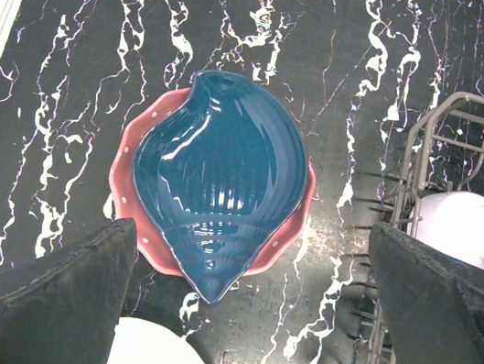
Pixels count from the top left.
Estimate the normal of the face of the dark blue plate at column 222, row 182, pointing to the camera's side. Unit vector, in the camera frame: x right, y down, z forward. x=0.11, y=-0.14, z=-0.98
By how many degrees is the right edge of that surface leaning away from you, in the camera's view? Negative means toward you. 3
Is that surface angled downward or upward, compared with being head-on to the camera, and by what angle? 8 deg up
